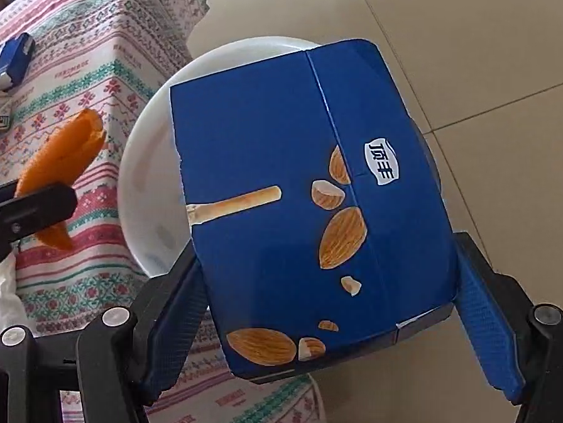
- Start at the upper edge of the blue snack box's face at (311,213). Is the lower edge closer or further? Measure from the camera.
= Closer.
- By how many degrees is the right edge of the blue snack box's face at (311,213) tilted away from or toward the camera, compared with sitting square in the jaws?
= 2° away from the camera.
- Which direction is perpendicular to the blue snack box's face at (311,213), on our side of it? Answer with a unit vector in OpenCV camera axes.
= x=-0.09, y=-0.16, z=-0.98
